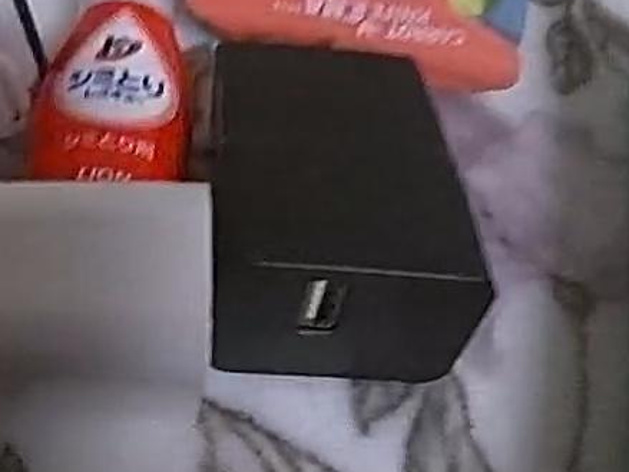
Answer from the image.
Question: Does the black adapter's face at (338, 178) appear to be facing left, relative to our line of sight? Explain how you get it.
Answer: Normal (right, down, forward): x=0.18, y=-0.63, z=-0.76
Result: nope

